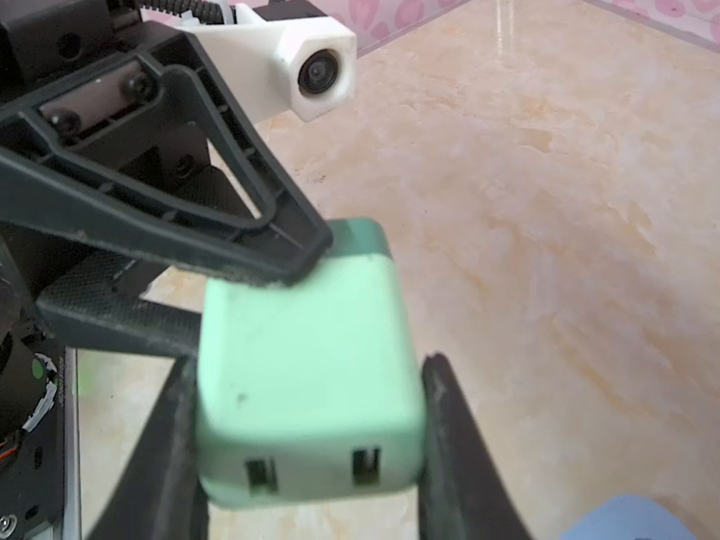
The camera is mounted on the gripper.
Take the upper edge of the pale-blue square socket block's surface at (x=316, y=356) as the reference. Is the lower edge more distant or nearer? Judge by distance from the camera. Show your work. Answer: Normal (right, down, forward): x=0.01, y=-0.61, z=-0.79
Result: nearer
